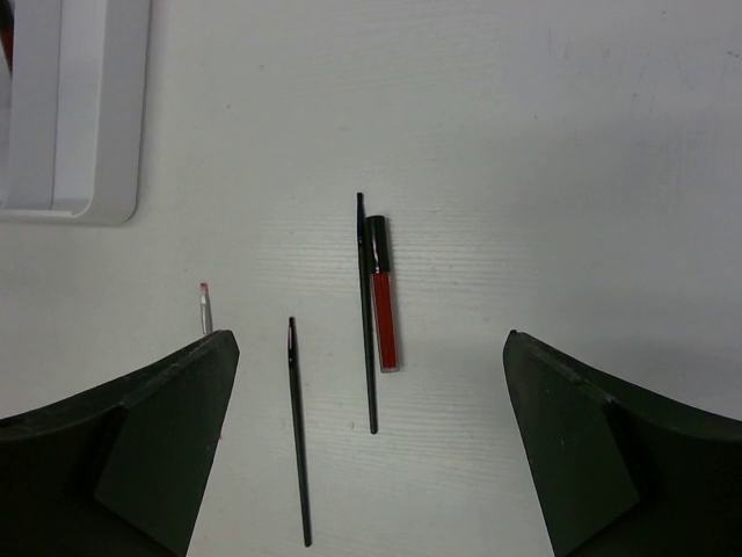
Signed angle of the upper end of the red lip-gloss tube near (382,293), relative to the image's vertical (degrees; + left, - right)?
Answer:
5
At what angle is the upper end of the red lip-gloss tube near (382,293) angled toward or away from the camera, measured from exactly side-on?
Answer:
0 deg
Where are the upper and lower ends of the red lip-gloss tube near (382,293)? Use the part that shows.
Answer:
(375,216) and (389,371)
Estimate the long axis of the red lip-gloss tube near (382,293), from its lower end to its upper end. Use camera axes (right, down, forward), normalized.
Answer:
(-0.09, -1.00, 0.03)
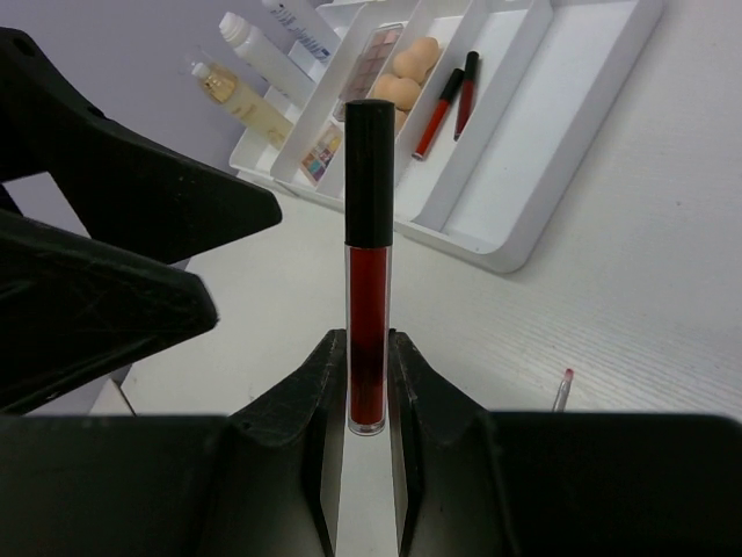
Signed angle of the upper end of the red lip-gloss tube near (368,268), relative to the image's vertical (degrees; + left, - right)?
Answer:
0
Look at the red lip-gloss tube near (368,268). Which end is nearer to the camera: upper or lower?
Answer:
Upper
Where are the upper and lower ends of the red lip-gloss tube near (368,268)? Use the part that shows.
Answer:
(369,100) and (367,434)
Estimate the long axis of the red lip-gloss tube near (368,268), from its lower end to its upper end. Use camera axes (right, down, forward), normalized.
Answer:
(0.01, -0.93, -0.38)
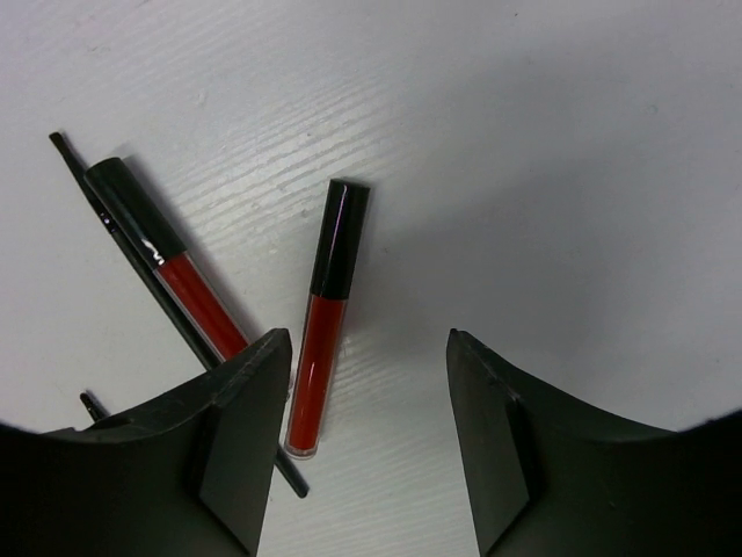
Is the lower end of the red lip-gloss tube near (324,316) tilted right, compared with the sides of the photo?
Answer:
No
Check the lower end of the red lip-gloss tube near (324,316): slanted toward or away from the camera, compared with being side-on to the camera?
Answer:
Away
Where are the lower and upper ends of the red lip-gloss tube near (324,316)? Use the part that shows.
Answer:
(297,458) and (350,182)
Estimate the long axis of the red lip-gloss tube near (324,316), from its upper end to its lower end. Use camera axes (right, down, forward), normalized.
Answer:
(-0.21, 0.93, 0.30)
